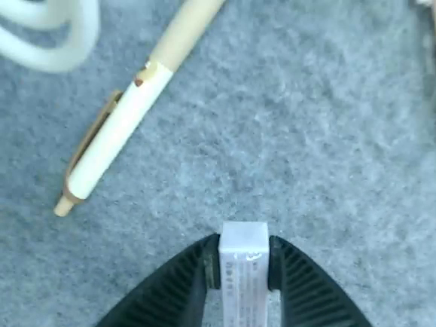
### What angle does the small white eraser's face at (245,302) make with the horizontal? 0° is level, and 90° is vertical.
11°

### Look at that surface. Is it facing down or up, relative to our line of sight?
Down

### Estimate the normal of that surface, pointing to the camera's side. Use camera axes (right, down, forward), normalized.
[-0.03, 0.40, -0.91]

